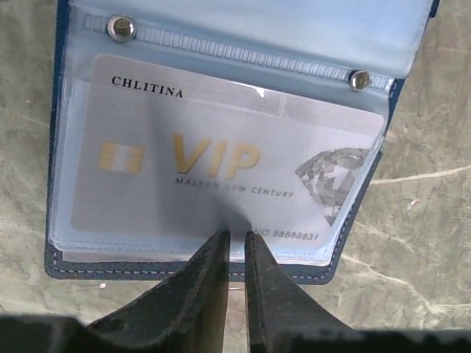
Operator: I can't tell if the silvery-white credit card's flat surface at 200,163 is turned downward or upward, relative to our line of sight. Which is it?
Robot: down
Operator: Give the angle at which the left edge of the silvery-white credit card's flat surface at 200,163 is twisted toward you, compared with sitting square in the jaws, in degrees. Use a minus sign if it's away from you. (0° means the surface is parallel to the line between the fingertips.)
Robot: 16
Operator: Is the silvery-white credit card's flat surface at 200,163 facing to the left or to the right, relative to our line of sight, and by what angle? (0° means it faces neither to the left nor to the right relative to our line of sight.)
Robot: right by 11 degrees
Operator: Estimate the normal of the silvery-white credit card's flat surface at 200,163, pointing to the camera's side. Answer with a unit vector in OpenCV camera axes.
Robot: x=0.23, y=0.51, z=-0.83
